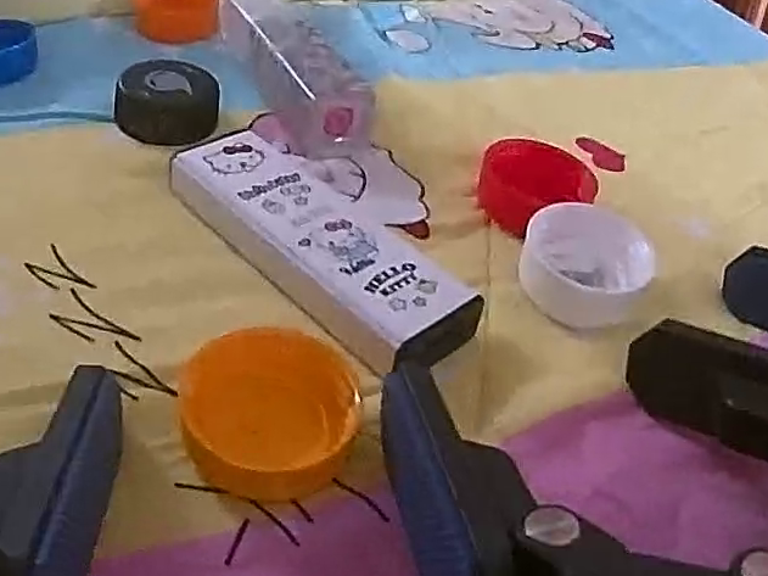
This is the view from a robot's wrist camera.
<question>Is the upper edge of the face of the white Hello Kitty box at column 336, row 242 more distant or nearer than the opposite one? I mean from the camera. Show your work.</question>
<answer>Normal (right, down, forward): [0.15, -0.74, -0.66]
Result: more distant</answer>
